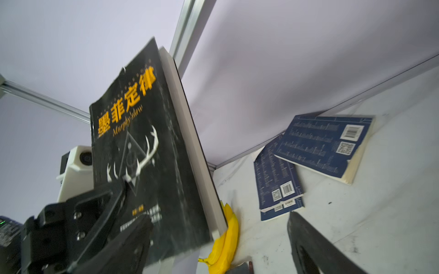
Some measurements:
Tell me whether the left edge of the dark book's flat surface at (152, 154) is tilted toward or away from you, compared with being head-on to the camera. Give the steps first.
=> Normal (right, down, forward): (-0.50, -0.16, -0.85)
Result: Away from me
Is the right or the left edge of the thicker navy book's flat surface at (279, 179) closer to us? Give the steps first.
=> Normal (right, down, forward): (-0.80, -0.43, -0.42)
Result: The right edge
